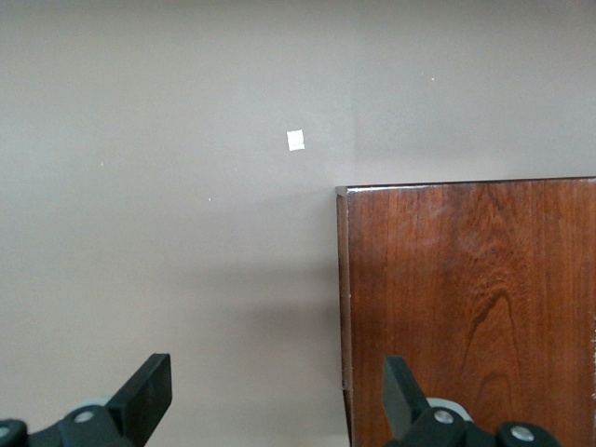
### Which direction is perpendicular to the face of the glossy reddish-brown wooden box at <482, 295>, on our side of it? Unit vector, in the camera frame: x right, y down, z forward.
x=-0.05, y=0.09, z=-0.99

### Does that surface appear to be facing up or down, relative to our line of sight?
down

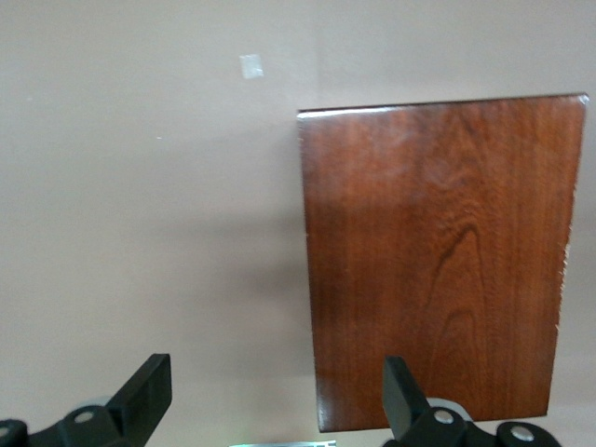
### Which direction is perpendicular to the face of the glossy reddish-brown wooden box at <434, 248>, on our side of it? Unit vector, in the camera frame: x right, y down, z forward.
x=0.00, y=0.24, z=-0.97

